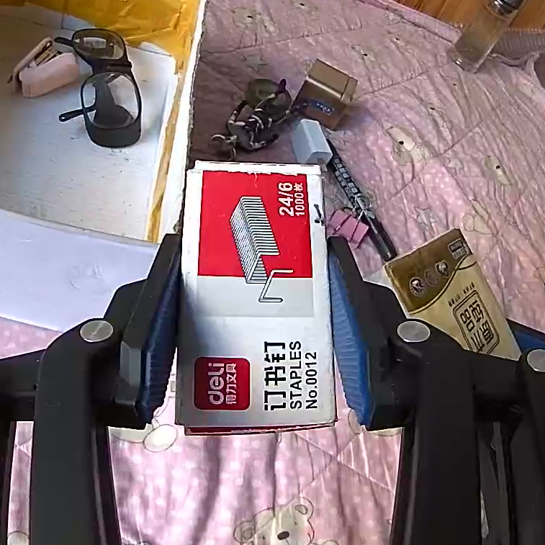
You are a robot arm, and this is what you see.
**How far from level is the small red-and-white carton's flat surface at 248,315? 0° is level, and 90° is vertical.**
22 degrees.

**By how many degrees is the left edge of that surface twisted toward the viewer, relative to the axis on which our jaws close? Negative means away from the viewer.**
3

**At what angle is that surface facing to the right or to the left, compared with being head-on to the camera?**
4 degrees right.

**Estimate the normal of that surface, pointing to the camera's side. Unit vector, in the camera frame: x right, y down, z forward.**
[0.11, -0.21, -0.97]

